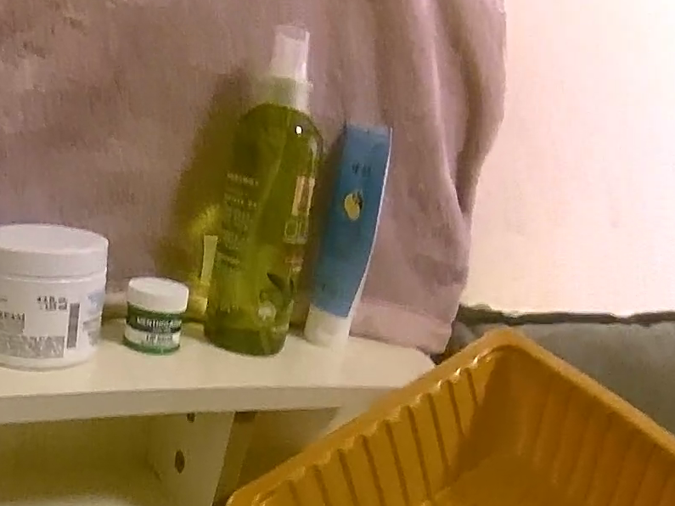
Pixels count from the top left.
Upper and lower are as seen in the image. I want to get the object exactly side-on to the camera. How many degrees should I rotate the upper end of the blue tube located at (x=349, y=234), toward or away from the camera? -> Turn it away from the camera by 2°.
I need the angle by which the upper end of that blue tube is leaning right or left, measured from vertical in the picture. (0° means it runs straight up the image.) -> Right by 13°.
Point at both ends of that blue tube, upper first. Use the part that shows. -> (x=372, y=123) and (x=322, y=344)
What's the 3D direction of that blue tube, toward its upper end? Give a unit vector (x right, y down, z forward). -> (0.25, -0.97, -0.06)
